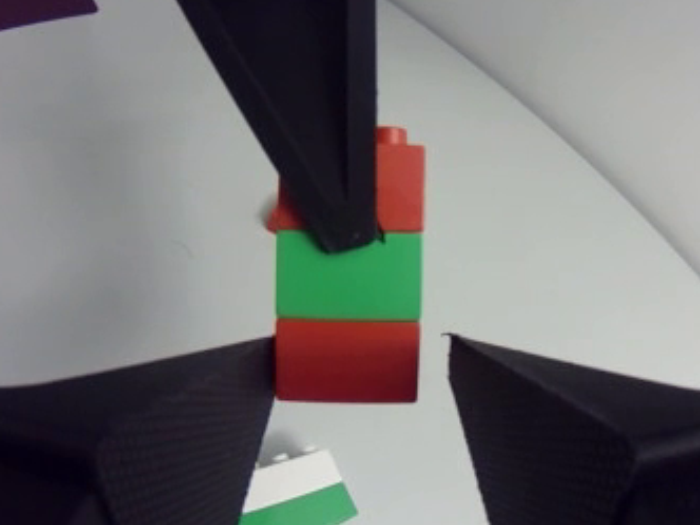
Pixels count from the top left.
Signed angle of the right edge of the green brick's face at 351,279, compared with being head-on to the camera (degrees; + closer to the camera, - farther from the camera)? 0
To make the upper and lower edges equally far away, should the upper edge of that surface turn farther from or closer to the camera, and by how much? Turn it farther from the camera by 4°.
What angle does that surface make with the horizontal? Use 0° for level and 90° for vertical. 45°.
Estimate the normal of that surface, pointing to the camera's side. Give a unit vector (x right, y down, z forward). x=0.00, y=0.03, z=-1.00
